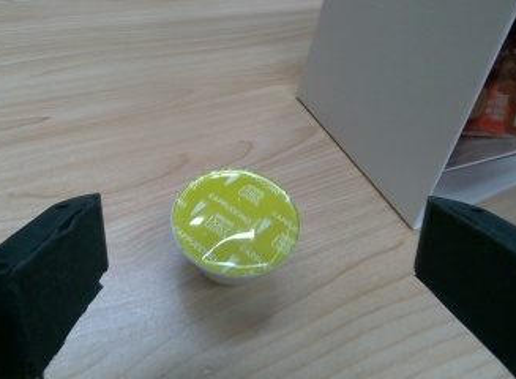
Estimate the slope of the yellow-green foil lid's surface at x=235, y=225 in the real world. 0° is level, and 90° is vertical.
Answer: 4 degrees
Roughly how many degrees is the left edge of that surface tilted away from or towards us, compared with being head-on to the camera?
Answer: Towards by 6 degrees
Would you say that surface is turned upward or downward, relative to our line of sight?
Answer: Up
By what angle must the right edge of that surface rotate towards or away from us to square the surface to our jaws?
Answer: Turn it towards us by 4 degrees
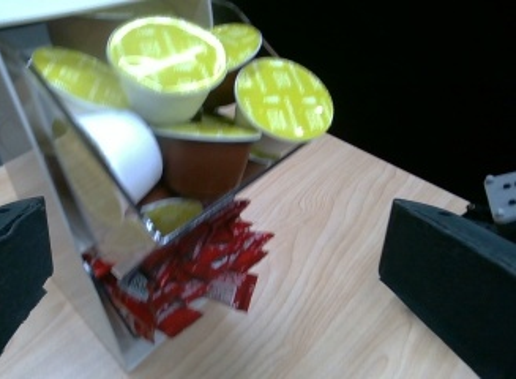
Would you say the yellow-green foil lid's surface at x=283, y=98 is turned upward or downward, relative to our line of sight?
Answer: Up
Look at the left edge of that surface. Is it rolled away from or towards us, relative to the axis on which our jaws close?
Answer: Towards
